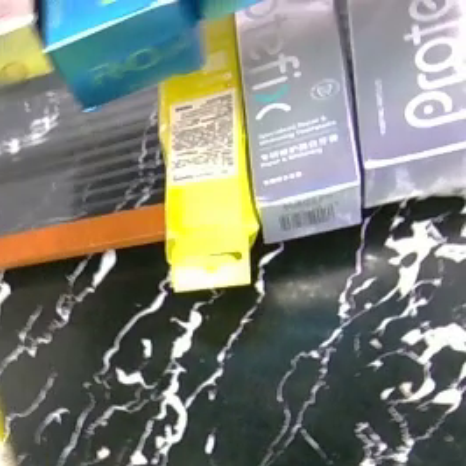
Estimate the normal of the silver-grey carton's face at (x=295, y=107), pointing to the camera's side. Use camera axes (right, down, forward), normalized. x=-0.17, y=-0.49, z=-0.86
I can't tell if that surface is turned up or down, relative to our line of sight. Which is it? Up
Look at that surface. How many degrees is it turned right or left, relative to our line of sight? Left by 9°
